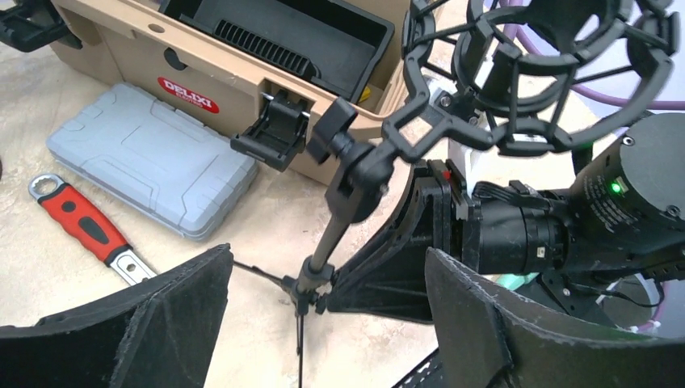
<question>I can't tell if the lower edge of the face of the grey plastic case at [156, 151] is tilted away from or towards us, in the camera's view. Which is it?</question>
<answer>towards</answer>
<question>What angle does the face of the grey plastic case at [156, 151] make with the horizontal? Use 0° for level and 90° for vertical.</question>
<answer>0 deg</answer>
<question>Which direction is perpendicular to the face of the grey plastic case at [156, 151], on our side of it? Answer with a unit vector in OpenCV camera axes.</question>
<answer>(0.21, -0.43, -0.88)</answer>
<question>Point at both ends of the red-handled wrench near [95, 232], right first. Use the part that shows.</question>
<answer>[145, 282] and [37, 176]</answer>
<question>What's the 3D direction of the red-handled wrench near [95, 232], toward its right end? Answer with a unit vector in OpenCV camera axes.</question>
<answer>(0.75, 0.64, -0.12)</answer>
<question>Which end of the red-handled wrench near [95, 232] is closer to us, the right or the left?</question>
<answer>right</answer>
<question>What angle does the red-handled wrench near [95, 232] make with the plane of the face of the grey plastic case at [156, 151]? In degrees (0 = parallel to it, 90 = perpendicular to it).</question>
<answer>1 deg</answer>
